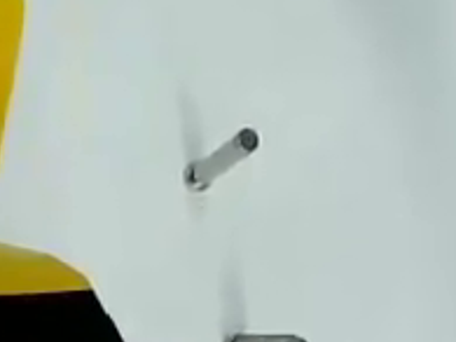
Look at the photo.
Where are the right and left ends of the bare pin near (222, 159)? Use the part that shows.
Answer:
(257, 133) and (186, 184)
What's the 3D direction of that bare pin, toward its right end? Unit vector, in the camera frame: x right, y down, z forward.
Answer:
(0.47, -0.28, -0.84)
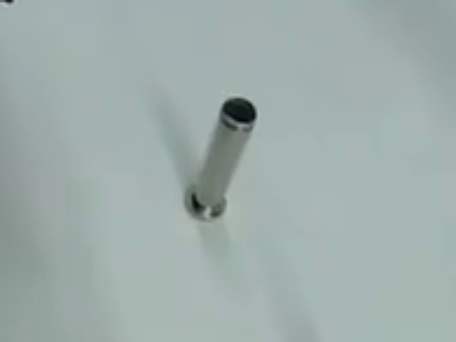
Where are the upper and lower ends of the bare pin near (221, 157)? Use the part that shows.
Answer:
(244, 98) and (197, 217)
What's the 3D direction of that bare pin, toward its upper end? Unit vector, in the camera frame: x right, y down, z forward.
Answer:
(0.25, -0.55, -0.80)
